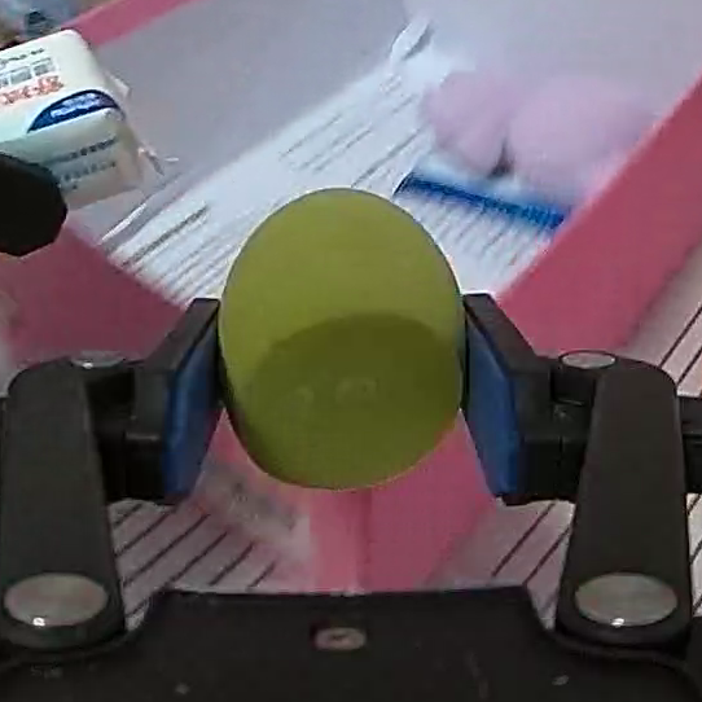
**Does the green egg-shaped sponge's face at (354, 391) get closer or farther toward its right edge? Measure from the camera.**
Farther.

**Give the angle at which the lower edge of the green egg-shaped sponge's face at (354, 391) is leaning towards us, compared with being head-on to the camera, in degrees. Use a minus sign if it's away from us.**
-33

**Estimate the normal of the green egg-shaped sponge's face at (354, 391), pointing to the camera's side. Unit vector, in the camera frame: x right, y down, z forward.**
[0.15, 0.50, -0.85]

